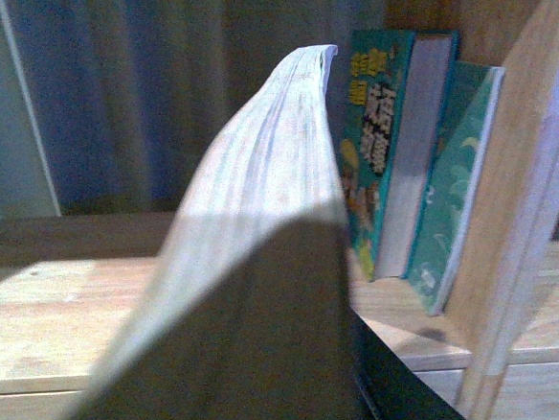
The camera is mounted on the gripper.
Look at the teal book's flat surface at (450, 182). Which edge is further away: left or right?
left
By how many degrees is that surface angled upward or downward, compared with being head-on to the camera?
4° down
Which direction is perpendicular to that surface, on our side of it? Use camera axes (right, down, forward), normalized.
(-0.99, 0.05, -0.11)
